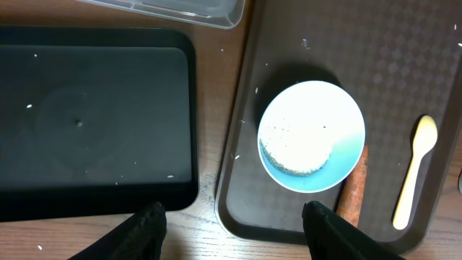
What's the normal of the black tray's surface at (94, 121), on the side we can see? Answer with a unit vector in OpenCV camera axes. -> (0.12, 0.12, -0.99)
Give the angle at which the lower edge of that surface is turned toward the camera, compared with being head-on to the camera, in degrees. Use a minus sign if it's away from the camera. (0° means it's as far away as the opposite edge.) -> -6
